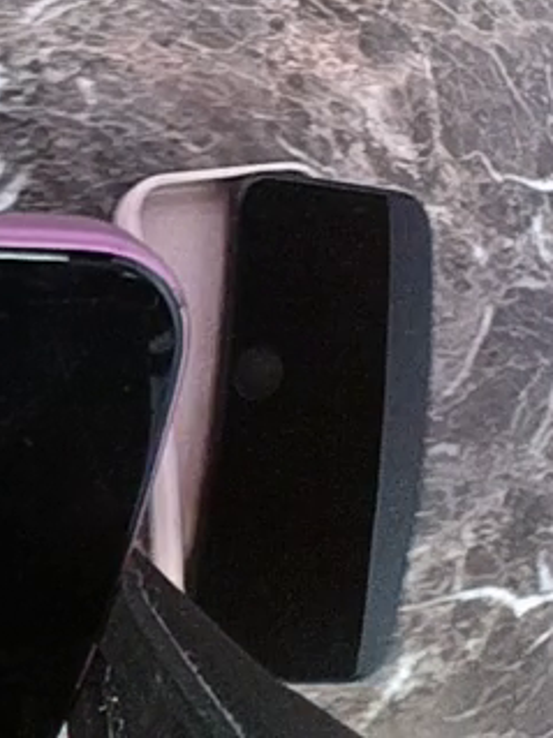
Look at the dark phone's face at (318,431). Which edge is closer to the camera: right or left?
left
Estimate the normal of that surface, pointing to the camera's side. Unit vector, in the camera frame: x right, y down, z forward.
(0.41, -0.07, -0.91)
